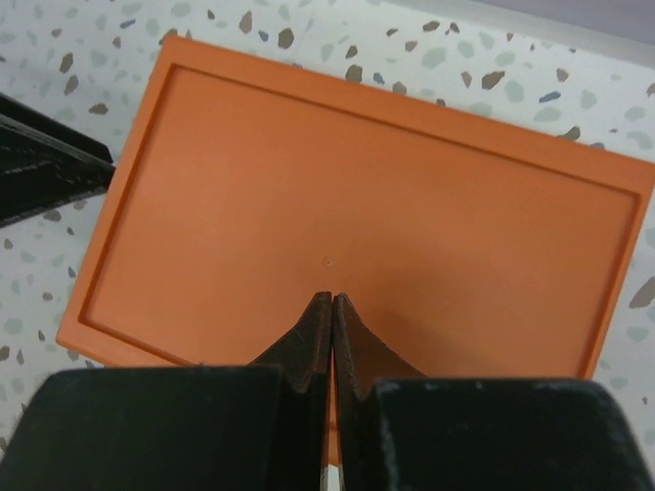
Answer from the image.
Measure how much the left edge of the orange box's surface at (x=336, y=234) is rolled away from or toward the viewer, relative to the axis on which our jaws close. 8° away
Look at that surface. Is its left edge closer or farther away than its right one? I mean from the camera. farther away
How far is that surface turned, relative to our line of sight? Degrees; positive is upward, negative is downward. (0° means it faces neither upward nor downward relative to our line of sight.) 6
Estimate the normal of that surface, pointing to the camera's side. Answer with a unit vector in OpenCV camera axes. (-0.17, -0.08, -0.98)
